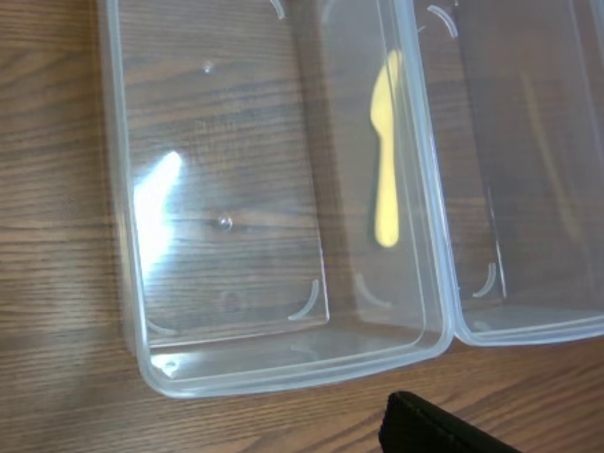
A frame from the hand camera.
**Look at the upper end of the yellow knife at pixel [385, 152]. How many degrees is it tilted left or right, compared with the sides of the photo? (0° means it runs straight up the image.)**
left by 2°

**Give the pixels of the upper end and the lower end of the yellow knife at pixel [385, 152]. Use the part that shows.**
[382, 52] and [388, 247]

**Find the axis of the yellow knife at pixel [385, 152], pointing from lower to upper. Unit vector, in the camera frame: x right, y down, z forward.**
x=-0.05, y=-0.99, z=-0.10

